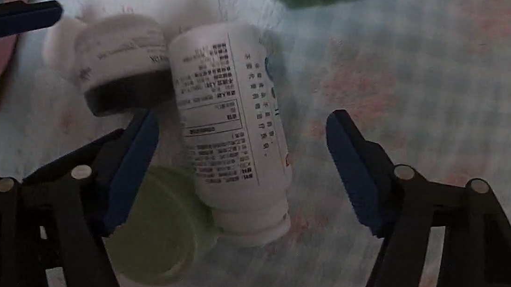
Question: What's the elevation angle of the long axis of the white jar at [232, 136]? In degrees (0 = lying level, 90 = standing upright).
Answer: 4 degrees

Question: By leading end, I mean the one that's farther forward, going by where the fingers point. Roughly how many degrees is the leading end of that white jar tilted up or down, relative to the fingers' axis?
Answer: Up by 65 degrees

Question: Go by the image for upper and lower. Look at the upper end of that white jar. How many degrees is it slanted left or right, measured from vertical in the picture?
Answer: Left by 12 degrees

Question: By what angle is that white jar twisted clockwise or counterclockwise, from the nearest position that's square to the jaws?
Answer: Counterclockwise by 13 degrees

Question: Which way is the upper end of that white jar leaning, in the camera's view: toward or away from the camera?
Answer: Toward

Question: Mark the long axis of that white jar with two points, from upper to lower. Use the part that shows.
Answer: [210, 25] and [258, 246]

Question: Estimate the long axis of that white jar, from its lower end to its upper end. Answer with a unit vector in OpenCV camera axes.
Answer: (-0.20, -0.96, -0.20)

